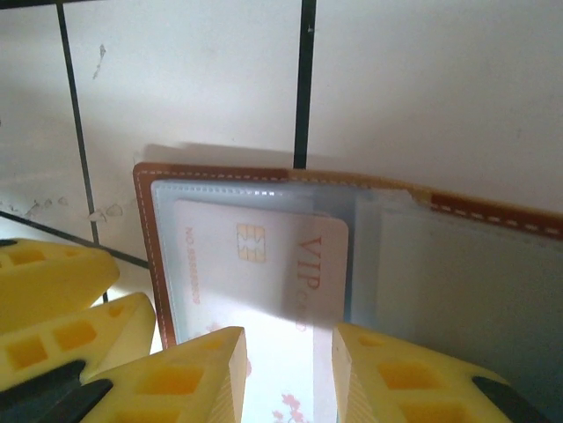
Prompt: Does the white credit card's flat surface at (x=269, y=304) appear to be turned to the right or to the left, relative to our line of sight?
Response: To the left

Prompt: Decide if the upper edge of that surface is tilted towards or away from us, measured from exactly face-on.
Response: Towards us

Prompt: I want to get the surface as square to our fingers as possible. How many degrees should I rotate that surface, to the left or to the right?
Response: Turn it 25 degrees to the right

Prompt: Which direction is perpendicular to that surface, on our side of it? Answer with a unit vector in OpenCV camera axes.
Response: (-0.43, 0.30, -0.85)

